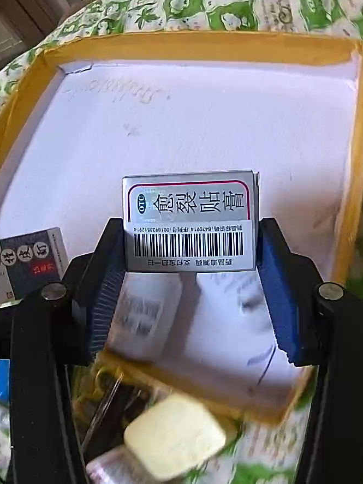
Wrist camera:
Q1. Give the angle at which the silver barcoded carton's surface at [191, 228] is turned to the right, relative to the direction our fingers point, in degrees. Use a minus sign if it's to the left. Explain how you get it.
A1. Normal (right, down, forward): [-0.15, 0.15, -0.98]
Fingers: [0.02, -0.52, 0.85]
Result: -8

